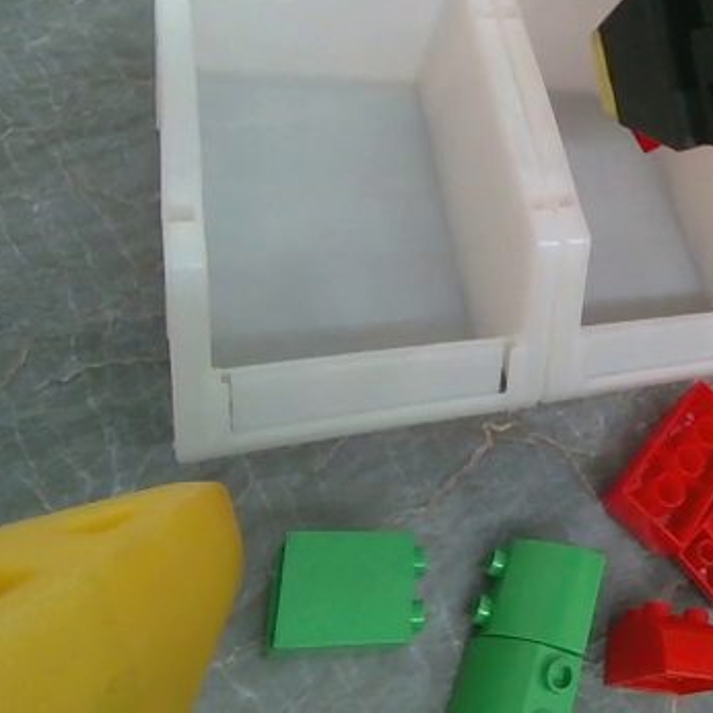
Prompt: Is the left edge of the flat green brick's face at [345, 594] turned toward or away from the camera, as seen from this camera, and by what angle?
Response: toward the camera by 7 degrees

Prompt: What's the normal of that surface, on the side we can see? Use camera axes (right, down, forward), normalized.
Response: x=0.13, y=-0.36, z=-0.92

